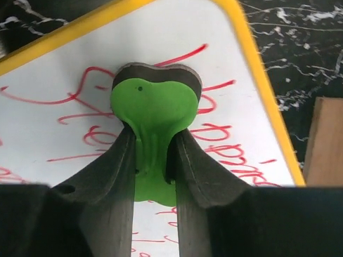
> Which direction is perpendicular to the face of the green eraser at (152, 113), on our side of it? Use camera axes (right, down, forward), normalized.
x=-0.10, y=0.56, z=-0.82
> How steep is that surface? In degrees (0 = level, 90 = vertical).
29 deg.
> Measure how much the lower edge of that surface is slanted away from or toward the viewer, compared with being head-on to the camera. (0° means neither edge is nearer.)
32 deg away from the viewer.
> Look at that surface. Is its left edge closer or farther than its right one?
Farther.
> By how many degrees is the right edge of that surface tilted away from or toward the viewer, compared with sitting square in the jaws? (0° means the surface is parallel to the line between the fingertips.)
8 deg toward the viewer.
